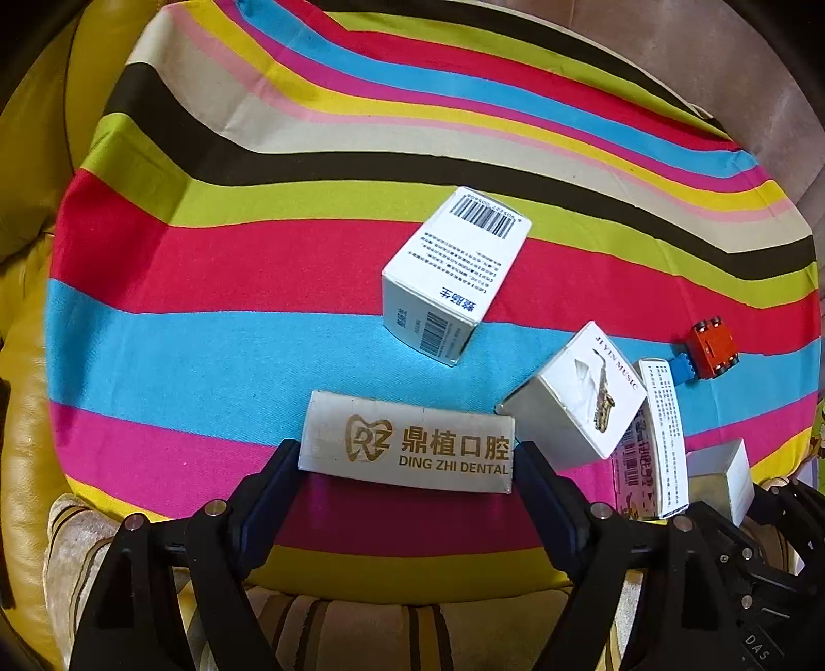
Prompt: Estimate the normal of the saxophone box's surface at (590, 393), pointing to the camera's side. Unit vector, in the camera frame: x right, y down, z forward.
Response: (0.13, -0.45, -0.89)

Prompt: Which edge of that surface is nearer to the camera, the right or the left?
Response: the left edge

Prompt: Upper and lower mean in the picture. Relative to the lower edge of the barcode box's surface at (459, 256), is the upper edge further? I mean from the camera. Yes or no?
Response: yes

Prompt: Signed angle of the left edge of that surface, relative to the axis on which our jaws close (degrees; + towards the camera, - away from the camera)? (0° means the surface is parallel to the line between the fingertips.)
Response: 3

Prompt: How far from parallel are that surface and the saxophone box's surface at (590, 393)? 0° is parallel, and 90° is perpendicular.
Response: 3 deg

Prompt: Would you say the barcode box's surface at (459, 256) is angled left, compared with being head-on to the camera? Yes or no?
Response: no

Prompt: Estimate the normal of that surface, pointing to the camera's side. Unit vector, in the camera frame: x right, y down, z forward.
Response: (0.08, -0.44, -0.90)

